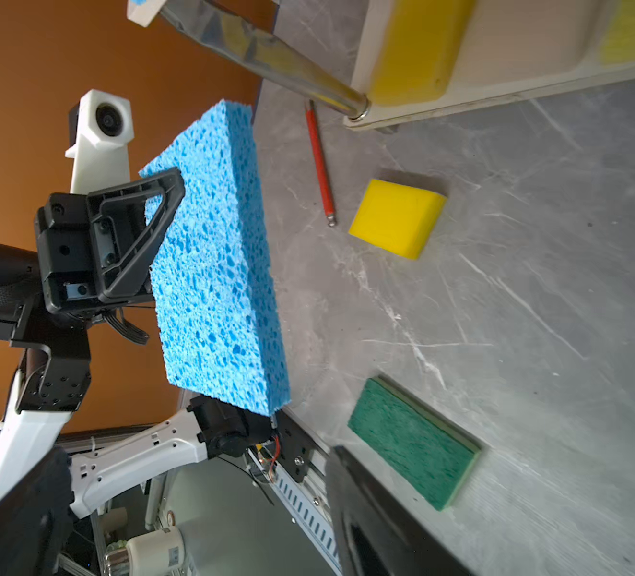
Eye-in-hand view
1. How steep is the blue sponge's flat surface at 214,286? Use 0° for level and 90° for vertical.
16 deg
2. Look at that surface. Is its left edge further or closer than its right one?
Further
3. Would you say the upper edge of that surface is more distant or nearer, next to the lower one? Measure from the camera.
Nearer
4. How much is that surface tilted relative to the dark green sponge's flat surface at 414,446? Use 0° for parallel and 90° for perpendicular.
16 deg
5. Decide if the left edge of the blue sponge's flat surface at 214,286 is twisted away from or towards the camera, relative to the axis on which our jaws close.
Away from the camera
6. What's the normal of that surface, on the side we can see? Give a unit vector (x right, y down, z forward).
x=-0.52, y=0.16, z=-0.84
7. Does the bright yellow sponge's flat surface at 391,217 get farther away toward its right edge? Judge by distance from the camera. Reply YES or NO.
NO
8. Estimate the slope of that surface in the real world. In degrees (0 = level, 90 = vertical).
1 deg
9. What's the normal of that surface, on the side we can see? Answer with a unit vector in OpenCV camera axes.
x=-0.64, y=-0.10, z=-0.76
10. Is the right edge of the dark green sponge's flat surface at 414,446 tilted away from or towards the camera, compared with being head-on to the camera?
Towards the camera
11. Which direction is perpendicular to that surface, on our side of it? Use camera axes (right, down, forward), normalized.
x=-0.63, y=-0.08, z=-0.77
